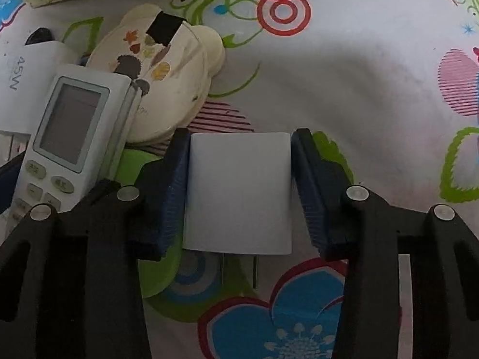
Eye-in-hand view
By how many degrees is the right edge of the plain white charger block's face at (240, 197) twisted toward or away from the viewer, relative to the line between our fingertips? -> toward the viewer by 4 deg
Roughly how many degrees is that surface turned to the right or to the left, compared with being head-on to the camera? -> to the left by 4 deg
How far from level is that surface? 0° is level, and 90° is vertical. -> 14 deg
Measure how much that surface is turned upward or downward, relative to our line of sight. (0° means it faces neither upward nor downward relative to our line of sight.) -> downward by 10 deg
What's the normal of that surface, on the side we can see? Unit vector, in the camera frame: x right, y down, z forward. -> (-0.07, 0.11, -0.99)
